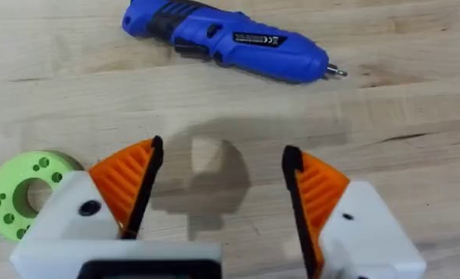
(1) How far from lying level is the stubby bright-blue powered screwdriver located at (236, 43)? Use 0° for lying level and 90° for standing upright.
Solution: 2 degrees.
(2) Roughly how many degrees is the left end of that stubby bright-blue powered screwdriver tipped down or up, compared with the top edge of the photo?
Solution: Up by 16 degrees.
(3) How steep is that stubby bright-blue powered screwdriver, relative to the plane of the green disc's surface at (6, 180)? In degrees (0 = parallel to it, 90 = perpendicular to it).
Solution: 1 degree.
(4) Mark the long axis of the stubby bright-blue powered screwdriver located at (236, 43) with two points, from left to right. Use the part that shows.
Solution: (124, 11) and (347, 74)
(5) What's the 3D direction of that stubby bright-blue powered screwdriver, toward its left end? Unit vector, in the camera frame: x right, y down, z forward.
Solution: [-0.96, -0.28, -0.02]
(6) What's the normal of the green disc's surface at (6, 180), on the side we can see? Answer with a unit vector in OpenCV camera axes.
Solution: [0.06, -0.07, -1.00]
